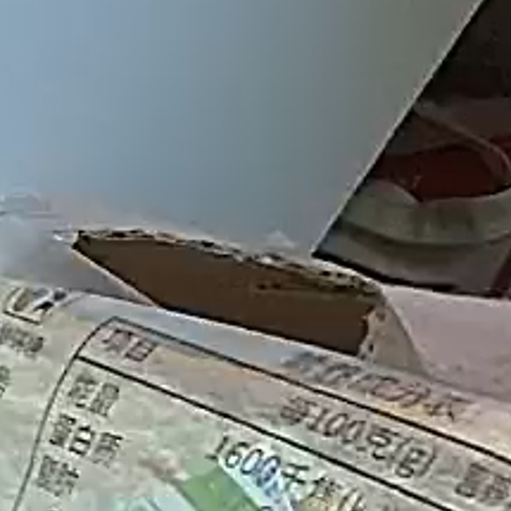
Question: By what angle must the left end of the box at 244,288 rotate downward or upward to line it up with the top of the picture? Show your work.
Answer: Ends: left 67,242; right 420,335
Result: Turn it 15 degrees down.

